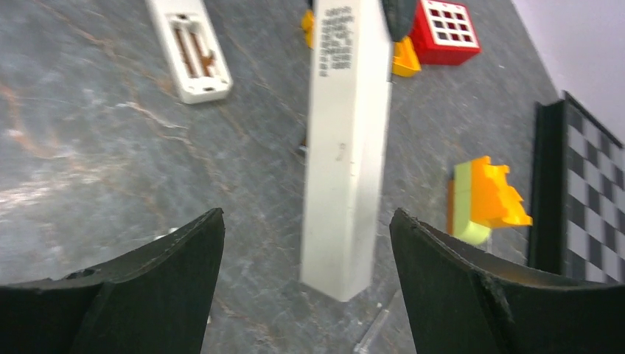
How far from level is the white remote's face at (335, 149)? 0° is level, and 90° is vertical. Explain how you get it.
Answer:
Normal (right, down, forward): [-0.63, 0.07, -0.78]
Up: [0.45, -0.23, -0.86]
Result: 68°
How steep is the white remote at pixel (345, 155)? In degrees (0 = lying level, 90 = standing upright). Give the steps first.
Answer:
Ends: lower (337, 301); upper (354, 0)
Axis, upper to lower (right, down, forward): [-0.04, 0.99, 0.13]
Up: [0.45, -0.23, -0.86]
Result: 21°
